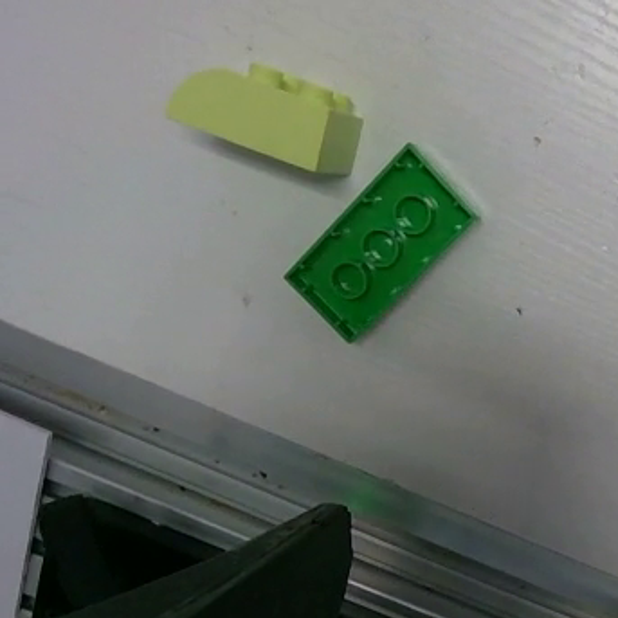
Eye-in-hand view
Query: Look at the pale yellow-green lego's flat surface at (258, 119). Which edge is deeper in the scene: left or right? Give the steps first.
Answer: Normal (right, down, forward): [-0.36, 0.13, -0.92]
Result: the left edge
